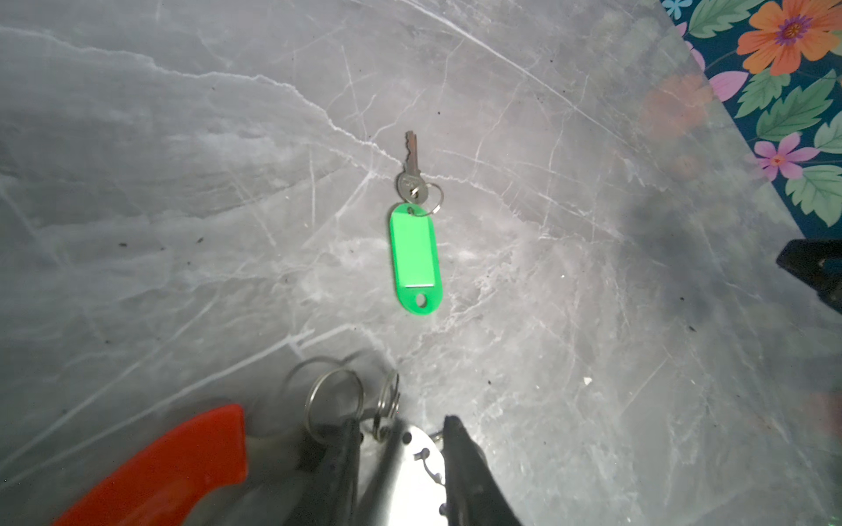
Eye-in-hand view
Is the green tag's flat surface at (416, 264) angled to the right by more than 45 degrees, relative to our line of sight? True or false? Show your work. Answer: Normal (right, down, forward): [0.45, -0.27, -0.85]
Result: False.
